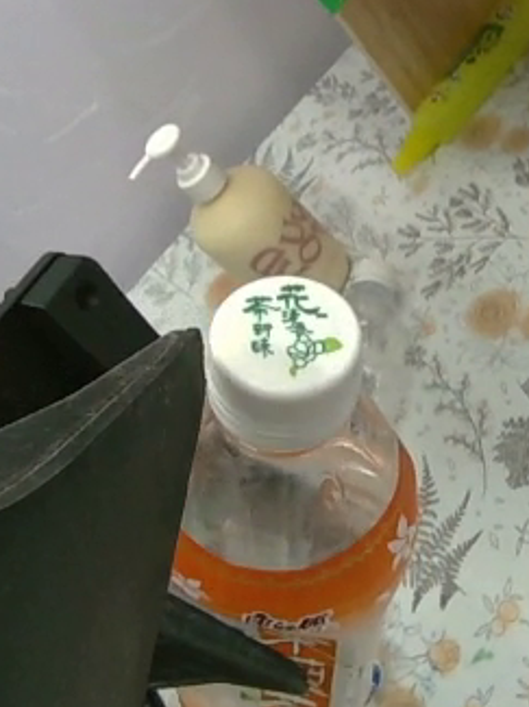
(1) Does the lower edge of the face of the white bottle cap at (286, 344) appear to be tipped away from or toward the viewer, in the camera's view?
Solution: Toward
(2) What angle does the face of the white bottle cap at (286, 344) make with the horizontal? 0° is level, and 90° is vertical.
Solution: 33°
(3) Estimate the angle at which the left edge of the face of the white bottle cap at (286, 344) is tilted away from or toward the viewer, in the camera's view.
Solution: 4° away
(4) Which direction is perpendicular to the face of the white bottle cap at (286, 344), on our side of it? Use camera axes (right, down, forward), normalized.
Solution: x=-0.08, y=-0.48, z=-0.87
